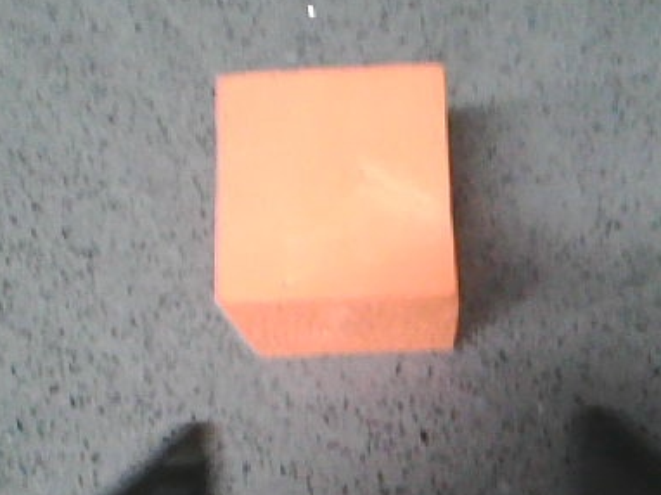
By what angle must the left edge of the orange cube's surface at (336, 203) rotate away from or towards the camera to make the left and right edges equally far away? Turn it 6 degrees towards the camera.
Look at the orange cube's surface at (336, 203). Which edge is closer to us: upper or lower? The lower edge.
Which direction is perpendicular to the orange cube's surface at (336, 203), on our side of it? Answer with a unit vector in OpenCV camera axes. x=-0.10, y=-0.33, z=-0.94
